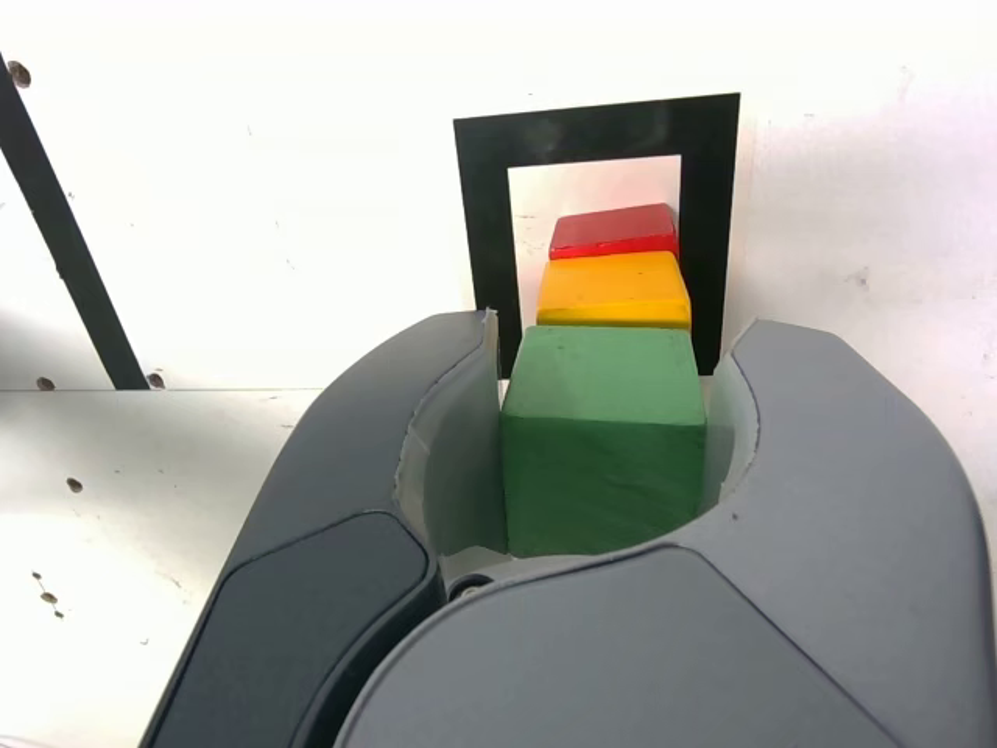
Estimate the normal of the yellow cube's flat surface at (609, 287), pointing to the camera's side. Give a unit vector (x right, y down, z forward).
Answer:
[-0.13, -0.84, -0.52]
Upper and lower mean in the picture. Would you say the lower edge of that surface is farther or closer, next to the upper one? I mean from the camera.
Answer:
closer
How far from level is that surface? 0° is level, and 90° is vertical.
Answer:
87°
